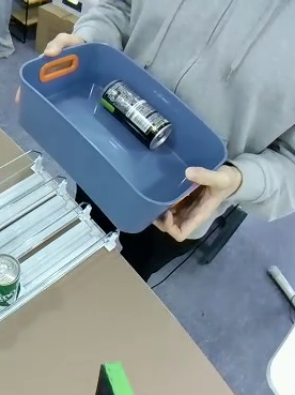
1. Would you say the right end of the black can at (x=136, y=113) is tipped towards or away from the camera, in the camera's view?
Towards
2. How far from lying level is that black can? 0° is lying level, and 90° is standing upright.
0°
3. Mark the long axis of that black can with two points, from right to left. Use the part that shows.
(x=165, y=140) and (x=105, y=87)
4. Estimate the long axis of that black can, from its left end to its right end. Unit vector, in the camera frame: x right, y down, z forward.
[0.69, 0.70, -0.17]
